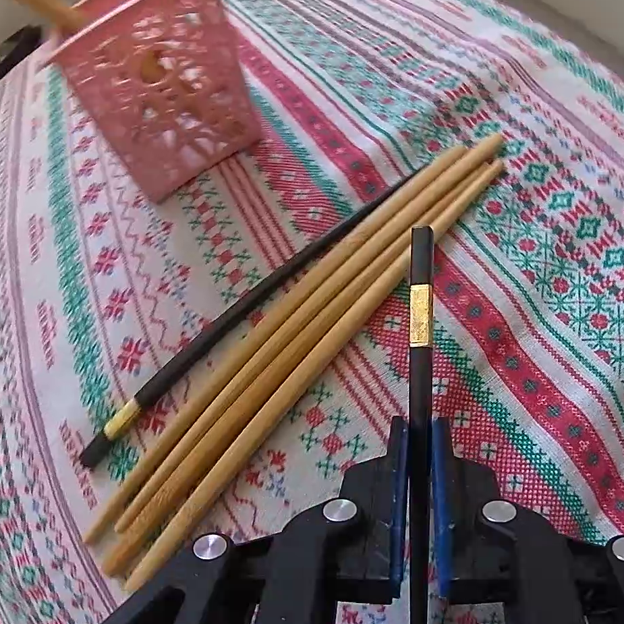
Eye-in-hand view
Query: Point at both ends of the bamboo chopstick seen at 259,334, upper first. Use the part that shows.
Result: 462,146 and 88,544
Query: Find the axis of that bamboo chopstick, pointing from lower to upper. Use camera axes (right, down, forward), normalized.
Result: x=0.70, y=-0.71, z=0.14
